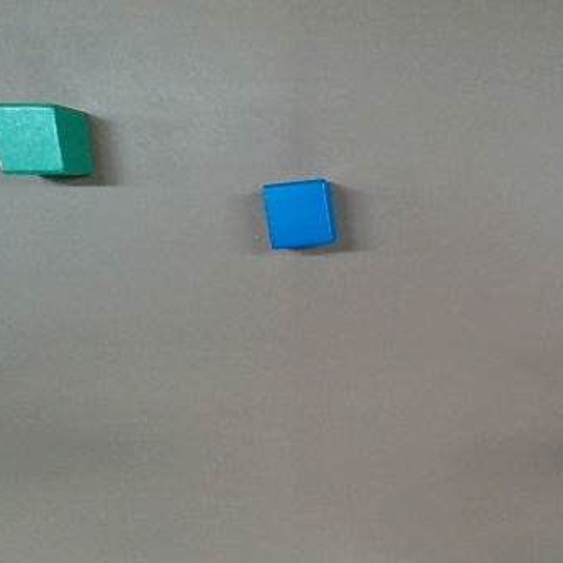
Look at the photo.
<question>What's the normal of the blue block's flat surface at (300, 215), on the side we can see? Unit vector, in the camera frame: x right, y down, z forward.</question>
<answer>(-0.28, 0.17, -0.95)</answer>
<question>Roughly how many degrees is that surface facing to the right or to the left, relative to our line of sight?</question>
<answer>14 degrees left</answer>
